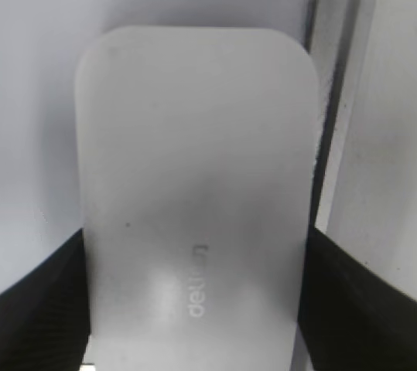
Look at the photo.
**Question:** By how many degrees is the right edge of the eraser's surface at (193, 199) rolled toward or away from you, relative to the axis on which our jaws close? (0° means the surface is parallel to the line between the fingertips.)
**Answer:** 2° away

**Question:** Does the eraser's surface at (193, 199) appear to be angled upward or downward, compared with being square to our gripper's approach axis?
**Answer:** Up

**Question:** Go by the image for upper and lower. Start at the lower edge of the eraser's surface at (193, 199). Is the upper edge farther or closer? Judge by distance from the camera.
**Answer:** Closer

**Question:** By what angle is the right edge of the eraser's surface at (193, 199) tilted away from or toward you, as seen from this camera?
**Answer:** 3° away

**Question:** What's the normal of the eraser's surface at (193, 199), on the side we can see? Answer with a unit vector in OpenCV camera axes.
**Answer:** (0.09, 0.22, -0.97)

